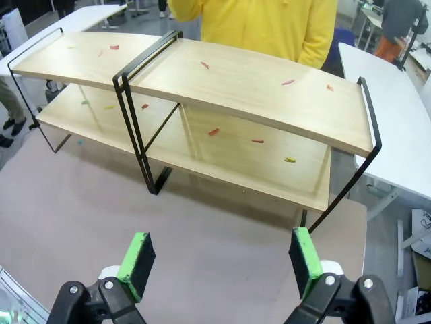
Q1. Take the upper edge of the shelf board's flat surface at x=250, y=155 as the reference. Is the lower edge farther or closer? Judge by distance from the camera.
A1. Closer.

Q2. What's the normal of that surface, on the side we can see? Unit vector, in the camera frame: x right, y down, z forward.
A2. [0.04, -0.62, -0.78]

